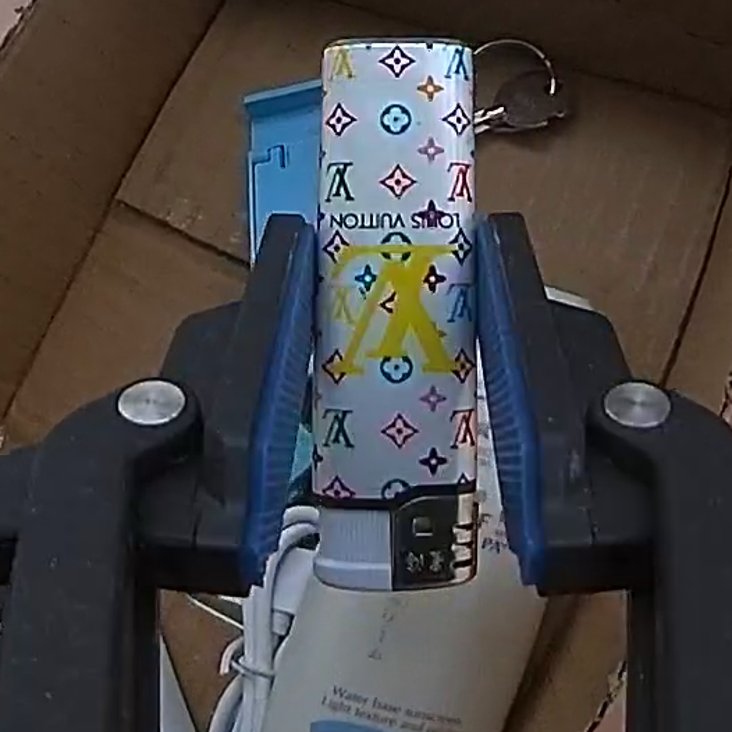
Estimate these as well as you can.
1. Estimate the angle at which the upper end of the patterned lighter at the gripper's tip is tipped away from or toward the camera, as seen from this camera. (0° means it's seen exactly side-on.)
4 degrees away
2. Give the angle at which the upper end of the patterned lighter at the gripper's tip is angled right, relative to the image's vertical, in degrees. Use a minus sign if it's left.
0
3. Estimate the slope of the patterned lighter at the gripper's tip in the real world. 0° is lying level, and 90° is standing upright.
9 degrees
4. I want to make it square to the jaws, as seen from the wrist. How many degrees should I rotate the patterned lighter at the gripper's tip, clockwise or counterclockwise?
0 degrees
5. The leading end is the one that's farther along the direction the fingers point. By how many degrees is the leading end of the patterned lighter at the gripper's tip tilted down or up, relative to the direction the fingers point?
52 degrees up
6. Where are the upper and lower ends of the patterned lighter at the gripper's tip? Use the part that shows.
(396,40) and (396,589)
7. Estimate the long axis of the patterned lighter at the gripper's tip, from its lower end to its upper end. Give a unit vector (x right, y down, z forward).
x=0.01, y=-1.00, z=0.00
